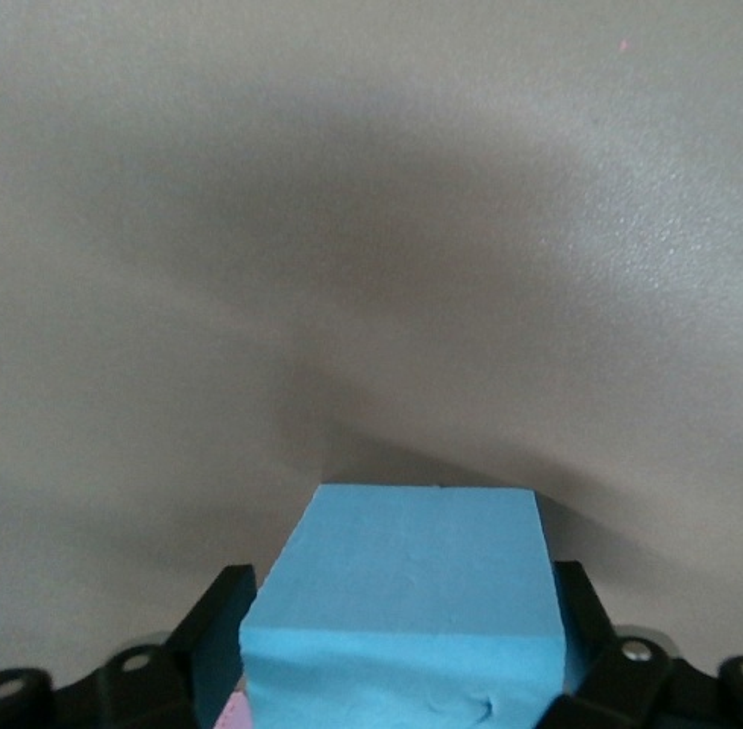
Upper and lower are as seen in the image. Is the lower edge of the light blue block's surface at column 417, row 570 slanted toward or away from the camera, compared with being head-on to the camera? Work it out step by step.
Normal (right, down, forward): [-0.03, -0.96, -0.27]
Result: Toward
